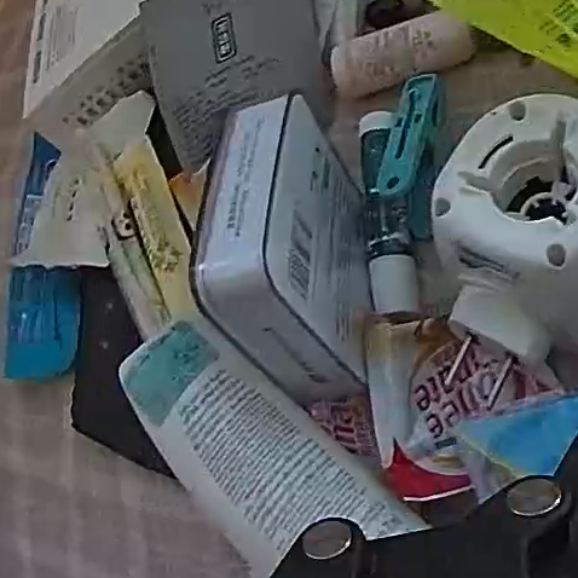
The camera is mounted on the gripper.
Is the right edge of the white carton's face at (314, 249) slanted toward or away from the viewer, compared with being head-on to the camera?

Away from the viewer

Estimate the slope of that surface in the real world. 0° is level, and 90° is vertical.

86 degrees

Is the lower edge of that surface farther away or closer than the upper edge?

Closer

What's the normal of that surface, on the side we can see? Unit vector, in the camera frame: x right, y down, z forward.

[0.86, -0.19, -0.46]

